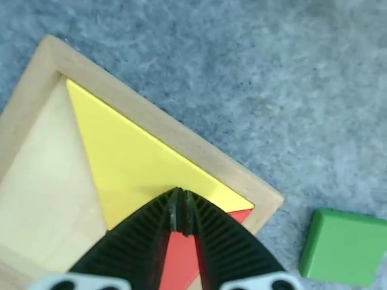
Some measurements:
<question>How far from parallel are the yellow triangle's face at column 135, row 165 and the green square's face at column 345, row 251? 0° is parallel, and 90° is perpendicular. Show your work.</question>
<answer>Normal (right, down, forward): x=-0.03, y=0.27, z=-0.96
Other normal: x=-0.05, y=0.24, z=-0.97
Result: 2 degrees</answer>
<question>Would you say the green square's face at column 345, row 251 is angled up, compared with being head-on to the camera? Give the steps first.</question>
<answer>Normal (right, down, forward): x=-0.05, y=0.24, z=-0.97
Result: no</answer>
